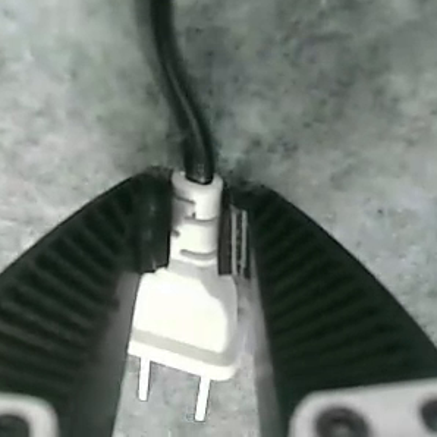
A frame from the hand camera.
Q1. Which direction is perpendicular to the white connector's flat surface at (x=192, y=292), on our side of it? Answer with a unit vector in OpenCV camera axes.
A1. [-0.14, 0.54, -0.83]

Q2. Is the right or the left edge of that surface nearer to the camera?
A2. right

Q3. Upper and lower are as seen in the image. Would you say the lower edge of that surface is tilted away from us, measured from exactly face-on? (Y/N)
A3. Y

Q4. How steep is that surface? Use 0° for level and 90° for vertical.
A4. 17°

